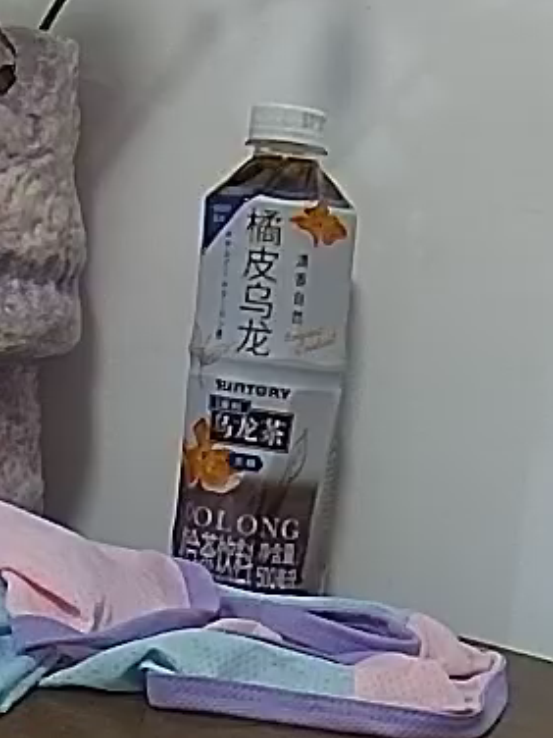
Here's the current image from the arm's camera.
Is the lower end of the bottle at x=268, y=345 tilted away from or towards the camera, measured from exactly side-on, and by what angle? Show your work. Ends: lower x=246, y=590; upper x=285, y=104
Axis, upper to lower (right, down, forward): (-0.10, 0.99, 0.04)
Result: 1° away from the camera
